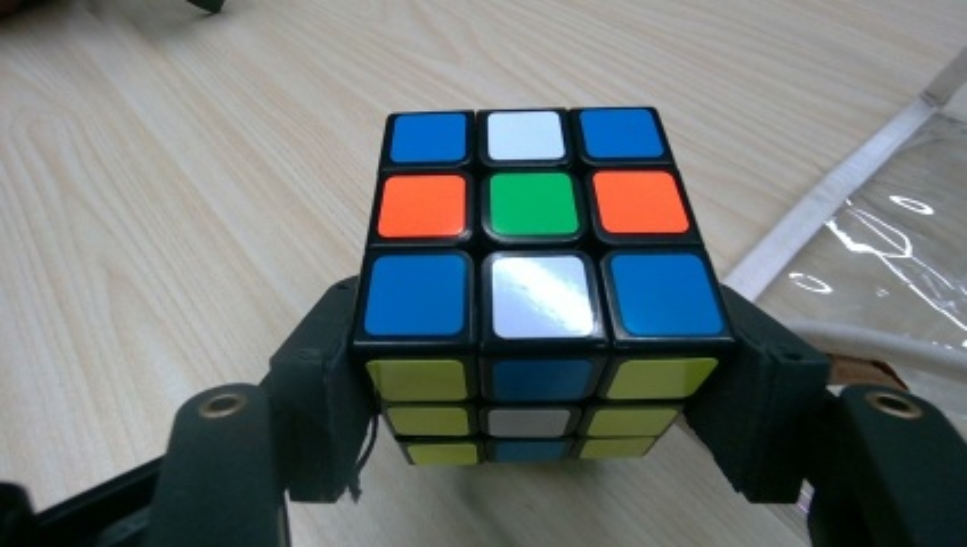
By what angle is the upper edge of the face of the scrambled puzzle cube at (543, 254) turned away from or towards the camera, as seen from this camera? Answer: 33° away
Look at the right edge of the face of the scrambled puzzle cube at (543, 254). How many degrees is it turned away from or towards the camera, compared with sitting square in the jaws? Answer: 4° towards
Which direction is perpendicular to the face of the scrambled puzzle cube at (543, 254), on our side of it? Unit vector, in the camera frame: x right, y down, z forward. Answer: x=-0.06, y=-0.51, z=-0.86
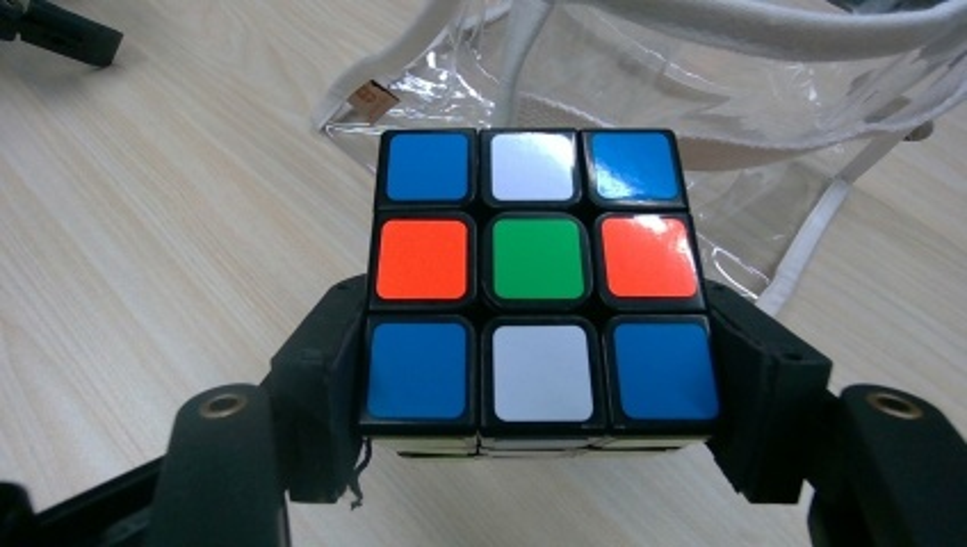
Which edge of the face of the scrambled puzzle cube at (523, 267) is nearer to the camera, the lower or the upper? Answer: lower
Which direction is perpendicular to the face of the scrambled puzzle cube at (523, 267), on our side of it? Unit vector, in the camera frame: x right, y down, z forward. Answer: x=-0.02, y=-0.37, z=-0.93
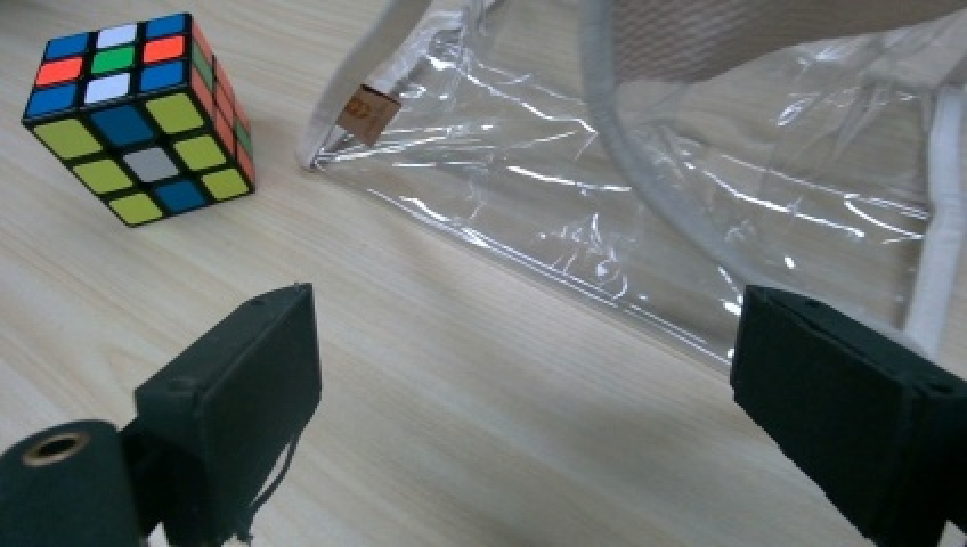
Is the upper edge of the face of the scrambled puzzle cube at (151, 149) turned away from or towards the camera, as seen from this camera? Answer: towards
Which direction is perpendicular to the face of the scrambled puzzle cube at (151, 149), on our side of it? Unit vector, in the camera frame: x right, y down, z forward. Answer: x=0.32, y=0.76, z=-0.56
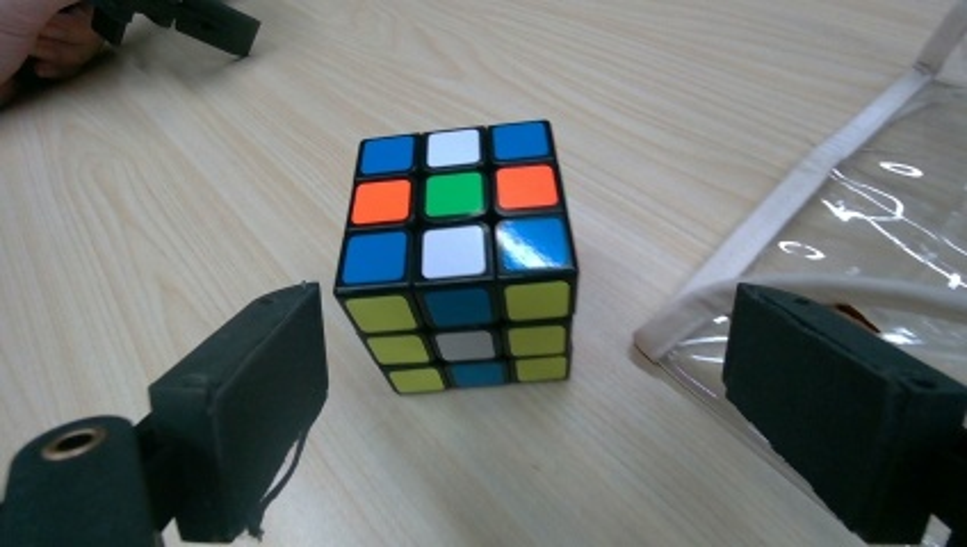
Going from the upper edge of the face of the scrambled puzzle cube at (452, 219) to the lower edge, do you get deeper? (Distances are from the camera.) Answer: no
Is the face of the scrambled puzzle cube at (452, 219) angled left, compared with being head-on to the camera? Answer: yes
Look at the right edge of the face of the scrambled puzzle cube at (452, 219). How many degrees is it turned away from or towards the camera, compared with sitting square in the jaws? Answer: 6° towards
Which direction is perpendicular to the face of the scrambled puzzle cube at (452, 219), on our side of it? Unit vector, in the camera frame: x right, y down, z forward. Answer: x=-0.10, y=-0.59, z=-0.80
